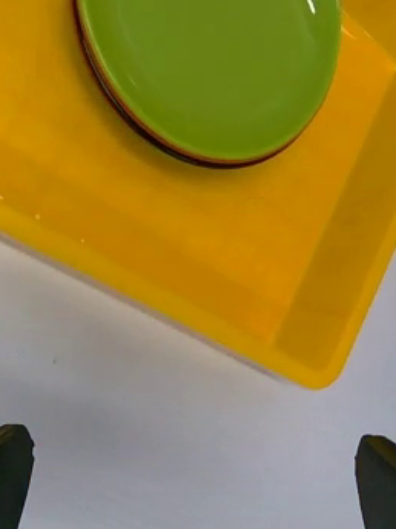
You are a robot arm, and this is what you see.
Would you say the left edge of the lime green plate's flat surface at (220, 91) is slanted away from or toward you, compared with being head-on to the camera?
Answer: Toward me.
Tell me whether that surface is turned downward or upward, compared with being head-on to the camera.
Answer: Upward.
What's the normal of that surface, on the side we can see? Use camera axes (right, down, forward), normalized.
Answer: x=0.41, y=-0.12, z=-0.90
